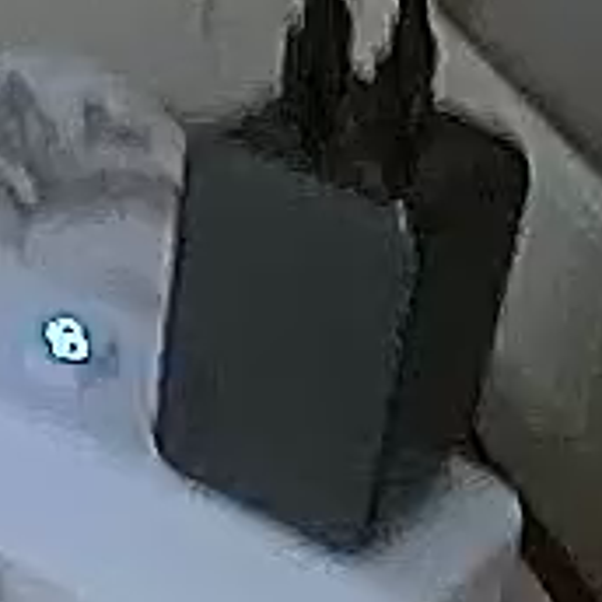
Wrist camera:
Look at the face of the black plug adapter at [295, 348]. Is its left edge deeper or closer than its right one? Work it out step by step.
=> Normal (right, down, forward): [-0.46, 0.43, -0.78]
Result: Deeper.
